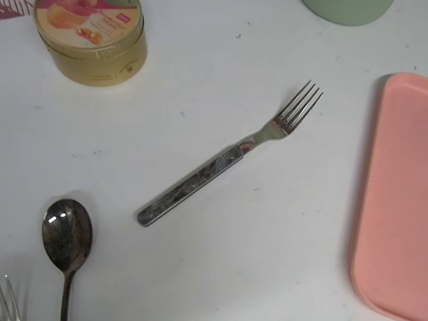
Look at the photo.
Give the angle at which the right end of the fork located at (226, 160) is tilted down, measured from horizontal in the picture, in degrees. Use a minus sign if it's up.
-34
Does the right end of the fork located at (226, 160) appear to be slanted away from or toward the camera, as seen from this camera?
away
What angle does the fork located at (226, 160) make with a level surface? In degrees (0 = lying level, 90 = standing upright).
3 degrees
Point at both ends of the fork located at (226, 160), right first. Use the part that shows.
(323, 96) and (136, 220)
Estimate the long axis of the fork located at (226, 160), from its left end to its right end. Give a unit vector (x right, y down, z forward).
[0.78, -0.47, 0.42]
